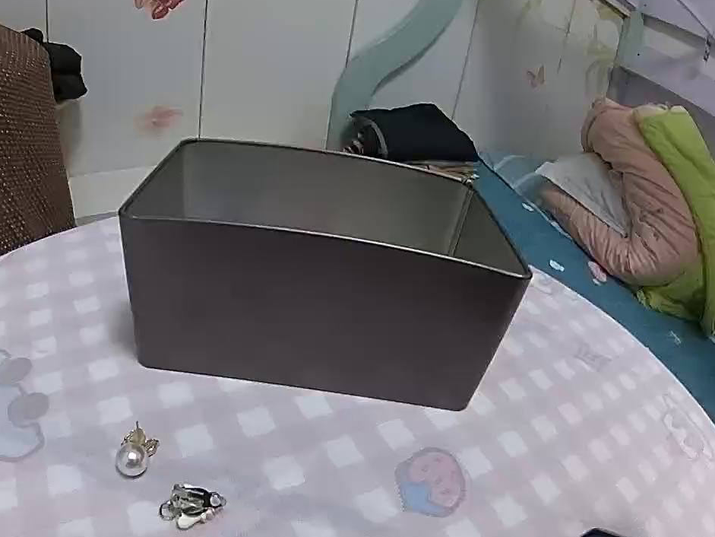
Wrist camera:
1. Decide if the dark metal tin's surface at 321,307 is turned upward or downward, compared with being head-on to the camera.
down
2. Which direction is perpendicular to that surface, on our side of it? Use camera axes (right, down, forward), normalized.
(0.04, 0.51, -0.86)
